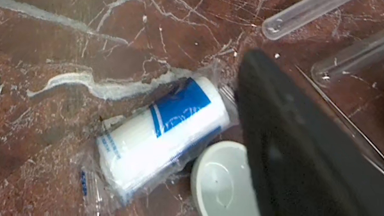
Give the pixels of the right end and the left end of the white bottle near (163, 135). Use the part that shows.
(220, 92) and (105, 179)
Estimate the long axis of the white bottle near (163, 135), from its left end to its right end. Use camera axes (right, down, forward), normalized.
x=0.81, y=-0.53, z=0.26
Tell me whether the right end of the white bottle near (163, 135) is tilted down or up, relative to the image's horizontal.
Up
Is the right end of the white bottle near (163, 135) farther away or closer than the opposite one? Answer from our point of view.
Farther away
